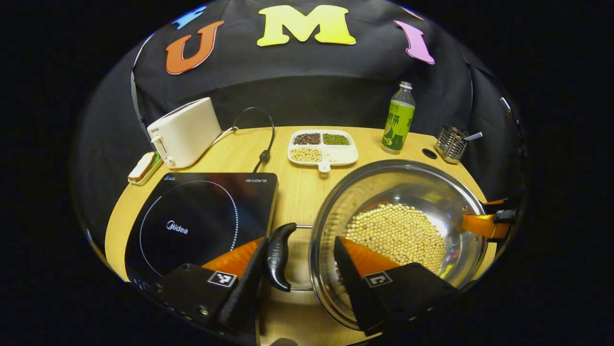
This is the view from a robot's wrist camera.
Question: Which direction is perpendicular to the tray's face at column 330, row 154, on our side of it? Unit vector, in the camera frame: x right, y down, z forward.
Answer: (-0.05, -0.70, -0.71)

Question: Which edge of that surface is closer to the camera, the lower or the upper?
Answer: the lower edge

